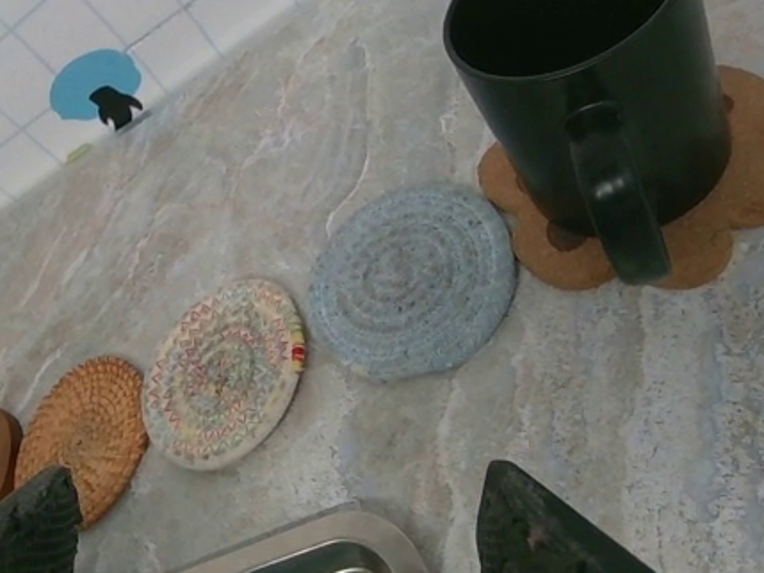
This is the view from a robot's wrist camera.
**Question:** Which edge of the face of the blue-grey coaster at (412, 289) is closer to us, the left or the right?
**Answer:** the right edge

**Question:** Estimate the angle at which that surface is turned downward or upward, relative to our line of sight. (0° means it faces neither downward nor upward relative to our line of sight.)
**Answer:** 31 deg upward

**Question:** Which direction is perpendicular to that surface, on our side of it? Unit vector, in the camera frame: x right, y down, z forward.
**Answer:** x=-0.45, y=-0.47, z=-0.76

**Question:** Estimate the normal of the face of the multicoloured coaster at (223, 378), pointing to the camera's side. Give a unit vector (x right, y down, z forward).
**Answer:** x=-0.44, y=-0.49, z=-0.75

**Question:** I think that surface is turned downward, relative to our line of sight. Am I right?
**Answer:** no

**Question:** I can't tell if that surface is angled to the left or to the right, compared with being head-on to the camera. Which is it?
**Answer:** to the left

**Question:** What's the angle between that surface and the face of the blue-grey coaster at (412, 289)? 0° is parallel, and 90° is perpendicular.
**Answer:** 1 deg

